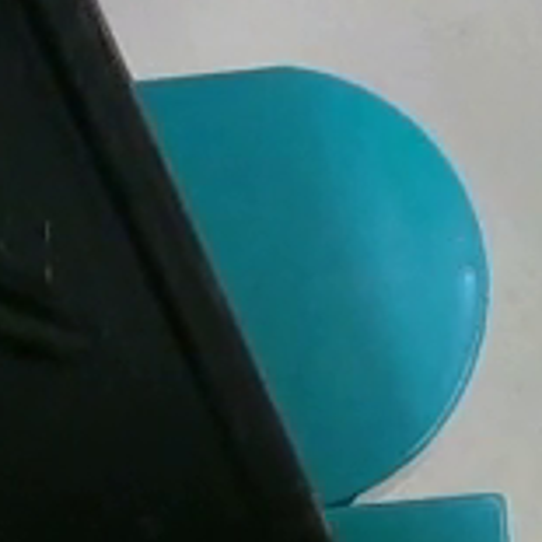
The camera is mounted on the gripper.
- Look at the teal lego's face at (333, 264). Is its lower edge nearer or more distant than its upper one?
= Nearer.
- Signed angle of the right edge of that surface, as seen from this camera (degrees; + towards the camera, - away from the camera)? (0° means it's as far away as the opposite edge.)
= 0
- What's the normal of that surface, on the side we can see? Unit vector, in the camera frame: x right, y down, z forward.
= x=-0.04, y=-0.27, z=-0.96
